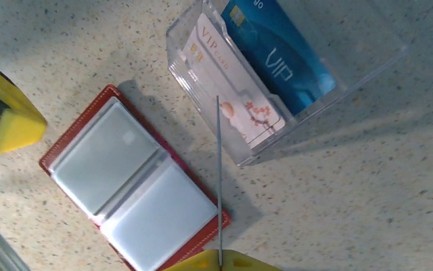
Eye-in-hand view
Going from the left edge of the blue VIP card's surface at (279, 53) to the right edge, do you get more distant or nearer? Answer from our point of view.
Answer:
Nearer
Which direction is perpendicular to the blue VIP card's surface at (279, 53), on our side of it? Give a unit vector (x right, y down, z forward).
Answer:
[-0.56, 0.28, -0.78]
